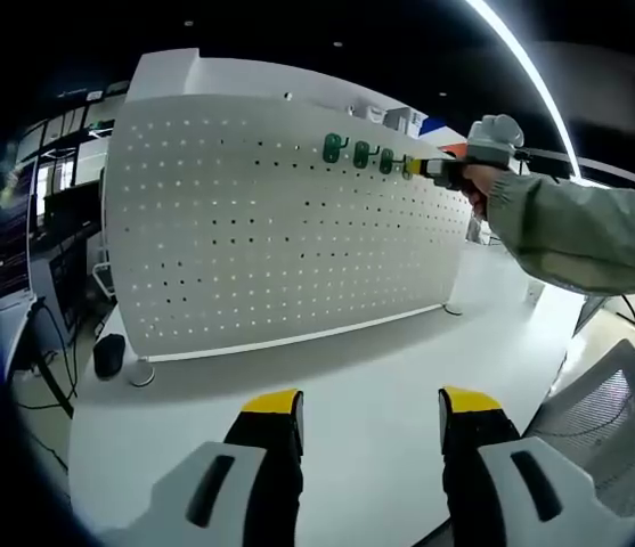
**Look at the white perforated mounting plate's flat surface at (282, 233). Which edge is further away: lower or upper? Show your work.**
Normal (right, down, forward): x=0.40, y=0.35, z=-0.85
Result: lower

